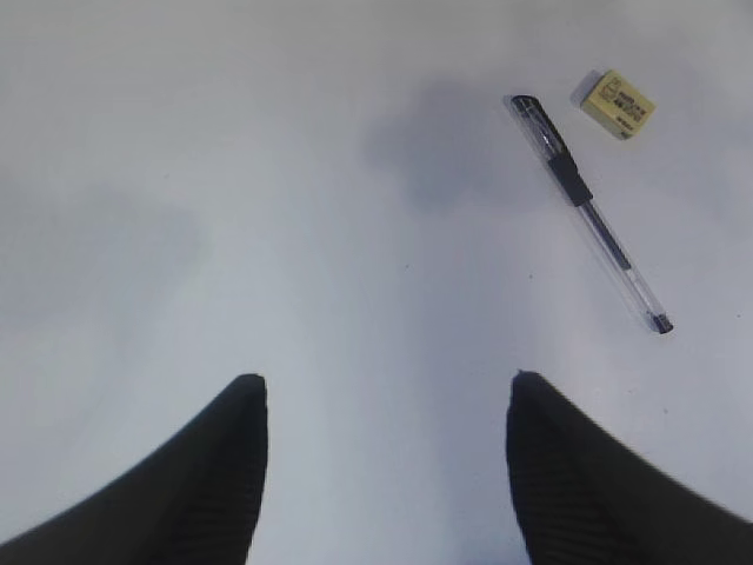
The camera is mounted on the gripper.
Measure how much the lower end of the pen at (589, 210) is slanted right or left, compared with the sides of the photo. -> right by 32°
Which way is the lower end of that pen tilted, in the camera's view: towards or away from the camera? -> away
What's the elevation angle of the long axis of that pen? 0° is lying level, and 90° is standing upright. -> 4°
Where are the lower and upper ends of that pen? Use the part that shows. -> (666, 333) and (517, 94)
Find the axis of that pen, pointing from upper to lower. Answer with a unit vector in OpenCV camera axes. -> (0.55, 0.83, 0.11)
